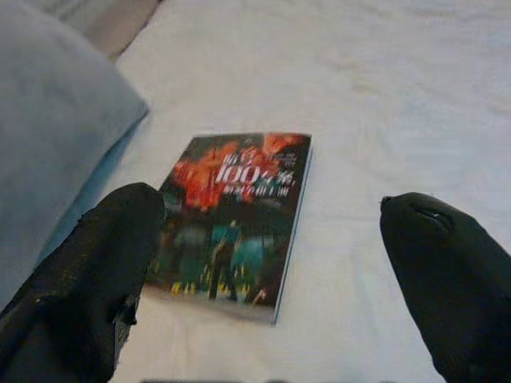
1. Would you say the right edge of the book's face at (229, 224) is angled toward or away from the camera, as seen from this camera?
toward the camera
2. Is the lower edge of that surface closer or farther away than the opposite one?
closer
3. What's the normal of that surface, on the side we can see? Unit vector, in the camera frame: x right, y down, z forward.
(-0.17, -0.69, -0.70)
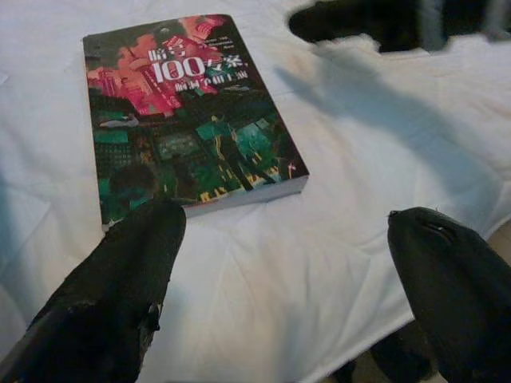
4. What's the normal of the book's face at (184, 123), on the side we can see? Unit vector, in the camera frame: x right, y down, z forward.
(0.09, -0.48, -0.87)
